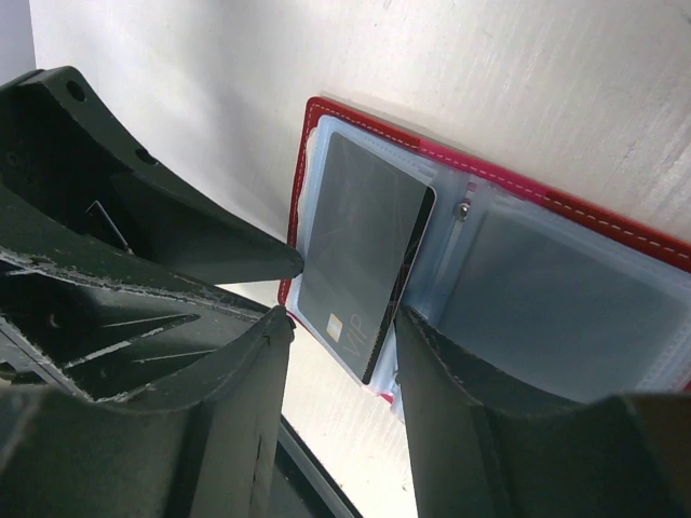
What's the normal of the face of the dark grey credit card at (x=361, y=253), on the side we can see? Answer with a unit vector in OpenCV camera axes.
x=-0.73, y=0.18, z=-0.66

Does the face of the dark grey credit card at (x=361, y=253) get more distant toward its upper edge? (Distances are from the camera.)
nope

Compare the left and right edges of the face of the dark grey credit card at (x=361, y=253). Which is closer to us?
right

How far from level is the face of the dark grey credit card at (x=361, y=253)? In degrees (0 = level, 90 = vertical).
2 degrees

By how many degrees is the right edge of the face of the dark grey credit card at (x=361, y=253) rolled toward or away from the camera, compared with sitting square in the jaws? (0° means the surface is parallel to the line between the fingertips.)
46 degrees toward

